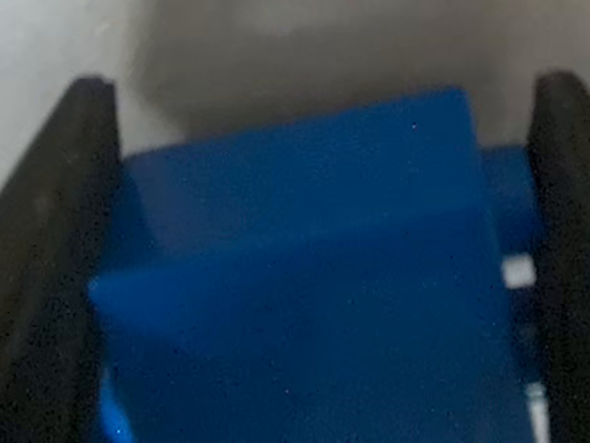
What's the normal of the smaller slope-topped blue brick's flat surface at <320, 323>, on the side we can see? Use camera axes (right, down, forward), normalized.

x=0.00, y=0.60, z=-0.80

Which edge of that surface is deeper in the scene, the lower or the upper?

The lower edge.

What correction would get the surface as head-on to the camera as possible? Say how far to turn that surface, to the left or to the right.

Turn it 1° to the left.

